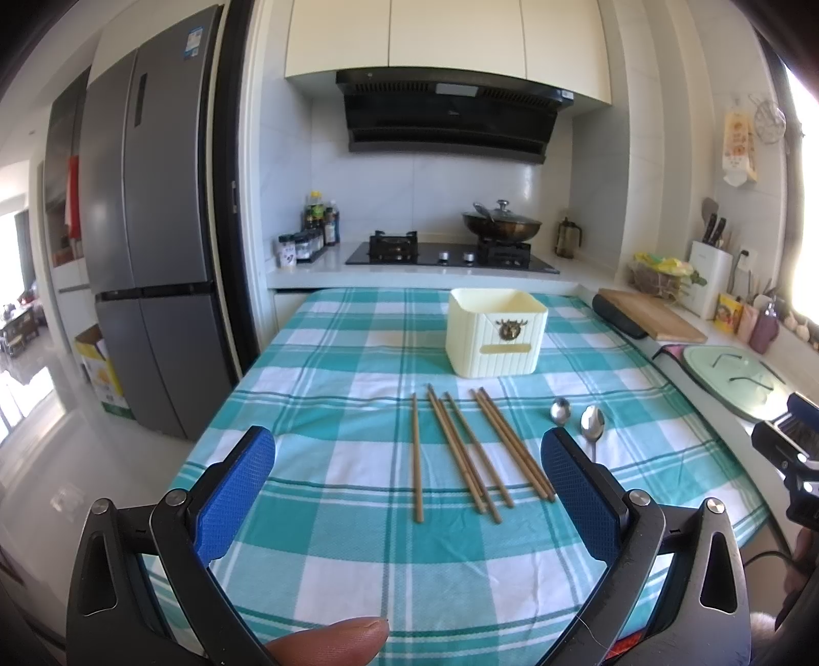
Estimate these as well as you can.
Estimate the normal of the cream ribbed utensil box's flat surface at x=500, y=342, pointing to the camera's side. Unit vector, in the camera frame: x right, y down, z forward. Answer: x=0.10, y=0.45, z=-0.89
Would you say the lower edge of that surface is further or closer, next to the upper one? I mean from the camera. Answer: Further.
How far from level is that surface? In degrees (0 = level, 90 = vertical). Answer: 89 degrees.
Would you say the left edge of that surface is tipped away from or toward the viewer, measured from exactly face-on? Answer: Toward.
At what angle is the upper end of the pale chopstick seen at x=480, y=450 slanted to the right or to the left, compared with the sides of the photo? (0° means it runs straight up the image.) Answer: 30 degrees left.
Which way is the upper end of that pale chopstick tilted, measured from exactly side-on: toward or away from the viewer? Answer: Away.
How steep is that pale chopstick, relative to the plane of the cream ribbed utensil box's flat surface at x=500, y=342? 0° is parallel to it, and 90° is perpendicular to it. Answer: 82 degrees.
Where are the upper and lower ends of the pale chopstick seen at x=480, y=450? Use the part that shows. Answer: x=446, y=392 and x=513, y=507
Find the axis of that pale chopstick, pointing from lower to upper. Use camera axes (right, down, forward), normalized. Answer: x=-0.24, y=-0.42, z=0.87
